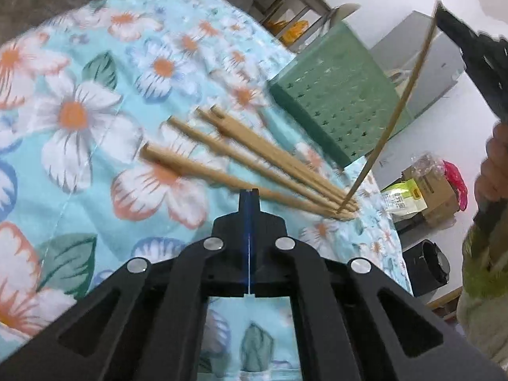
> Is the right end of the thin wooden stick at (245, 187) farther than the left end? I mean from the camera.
Yes
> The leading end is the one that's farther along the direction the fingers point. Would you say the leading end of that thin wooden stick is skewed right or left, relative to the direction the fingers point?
Right
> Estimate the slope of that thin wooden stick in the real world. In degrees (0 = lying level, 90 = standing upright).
1°
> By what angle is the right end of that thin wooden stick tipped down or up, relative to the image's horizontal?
Down by 19°
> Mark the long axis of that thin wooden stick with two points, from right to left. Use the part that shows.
(352, 219) and (141, 148)
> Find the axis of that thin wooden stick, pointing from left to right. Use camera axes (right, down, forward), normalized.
(0.73, 0.25, 0.64)
